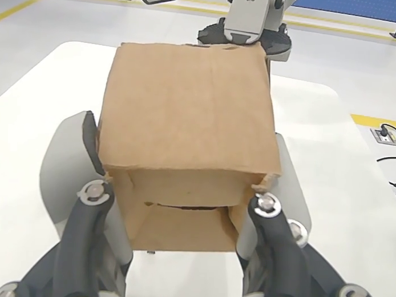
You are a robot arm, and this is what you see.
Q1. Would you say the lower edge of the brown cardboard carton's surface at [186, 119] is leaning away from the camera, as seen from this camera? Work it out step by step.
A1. Normal (right, down, forward): [0.12, -0.58, -0.81]
Result: Nope.

